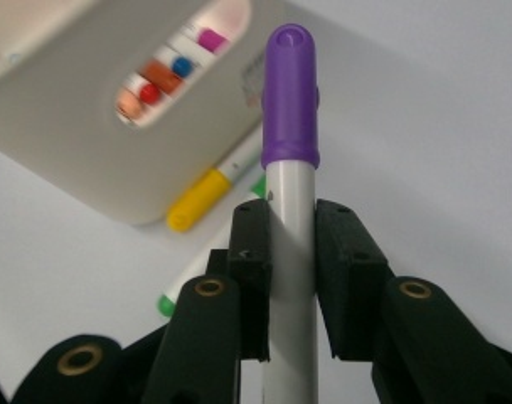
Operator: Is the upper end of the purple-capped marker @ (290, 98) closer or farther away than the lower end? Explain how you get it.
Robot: Ends: upper (288, 24); lower (292, 166)
Axis, lower to upper (right, down, forward): (-0.01, -0.99, 0.17)
Result: farther away
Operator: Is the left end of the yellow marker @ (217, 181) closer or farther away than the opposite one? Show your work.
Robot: Ends: left (170, 227); right (264, 136)
Axis, right to left (right, down, forward): (-0.68, 0.70, -0.22)
Result: closer
